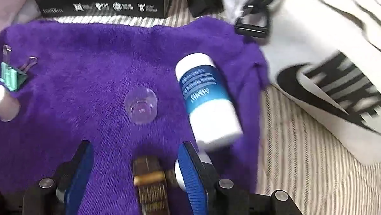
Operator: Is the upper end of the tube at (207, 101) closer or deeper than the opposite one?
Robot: deeper
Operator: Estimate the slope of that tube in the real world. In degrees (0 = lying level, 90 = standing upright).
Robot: 2 deg
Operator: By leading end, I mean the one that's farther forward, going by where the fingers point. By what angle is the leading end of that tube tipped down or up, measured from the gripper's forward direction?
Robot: up by 40 deg
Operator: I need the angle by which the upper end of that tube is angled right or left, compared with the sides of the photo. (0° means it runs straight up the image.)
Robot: left by 20 deg
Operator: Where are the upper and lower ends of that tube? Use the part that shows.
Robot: (189, 54) and (222, 148)
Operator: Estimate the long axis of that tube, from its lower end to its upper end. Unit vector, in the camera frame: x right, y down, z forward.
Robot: x=-0.26, y=-0.84, z=0.47
